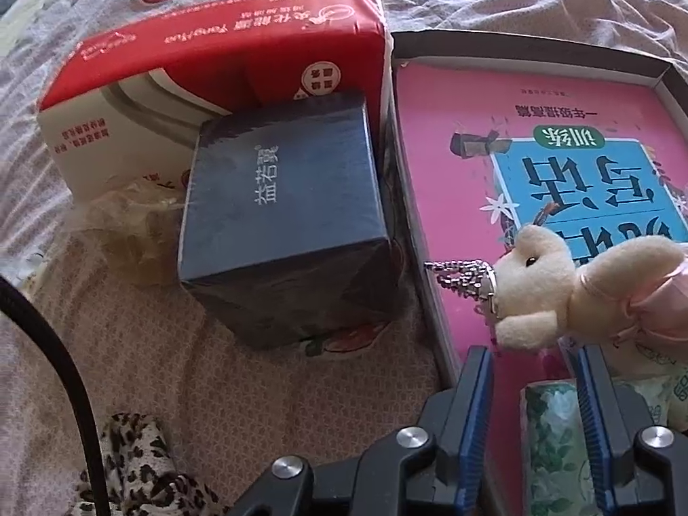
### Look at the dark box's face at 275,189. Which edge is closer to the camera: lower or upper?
Lower

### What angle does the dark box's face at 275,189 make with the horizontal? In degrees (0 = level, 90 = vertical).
5°

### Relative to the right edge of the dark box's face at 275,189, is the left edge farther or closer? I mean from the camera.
Farther

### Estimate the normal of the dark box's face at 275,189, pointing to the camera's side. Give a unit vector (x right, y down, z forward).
[-0.15, -0.47, -0.87]

